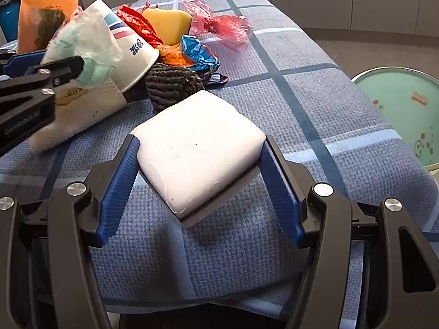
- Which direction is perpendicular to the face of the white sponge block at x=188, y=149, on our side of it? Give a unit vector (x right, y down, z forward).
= x=-0.09, y=-0.56, z=-0.83
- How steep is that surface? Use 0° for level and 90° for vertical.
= 3 deg.
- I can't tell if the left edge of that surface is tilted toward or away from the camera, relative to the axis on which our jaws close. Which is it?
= Away.
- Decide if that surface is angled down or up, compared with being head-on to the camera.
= Up.
